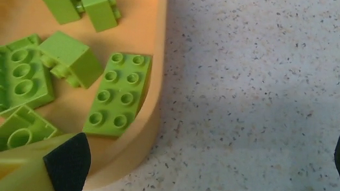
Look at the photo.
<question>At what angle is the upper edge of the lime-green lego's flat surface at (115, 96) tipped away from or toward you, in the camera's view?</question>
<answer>27 degrees away.</answer>
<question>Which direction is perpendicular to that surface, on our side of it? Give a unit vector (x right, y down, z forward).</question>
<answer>(-0.06, -0.44, -0.89)</answer>
